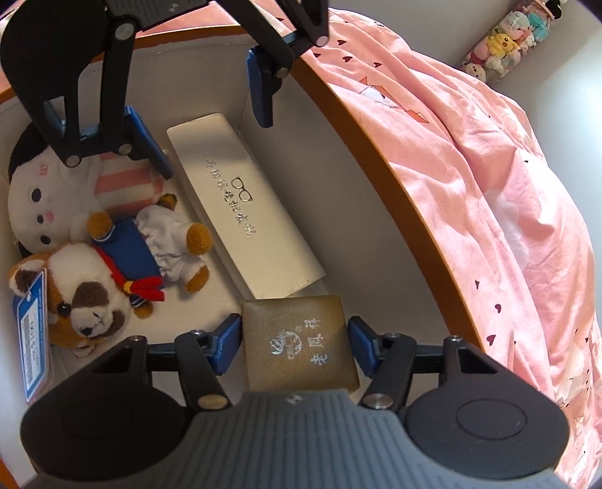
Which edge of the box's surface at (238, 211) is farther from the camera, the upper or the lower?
upper
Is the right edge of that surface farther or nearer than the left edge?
farther
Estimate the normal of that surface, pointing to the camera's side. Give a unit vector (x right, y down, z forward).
x=0.36, y=-0.34, z=-0.87
